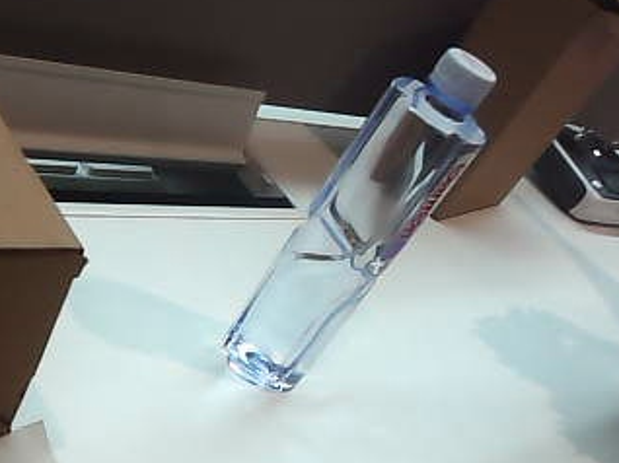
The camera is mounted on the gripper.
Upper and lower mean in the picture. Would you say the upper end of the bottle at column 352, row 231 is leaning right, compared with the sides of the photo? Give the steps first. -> Ends: upper column 476, row 58; lower column 245, row 382
Result: yep
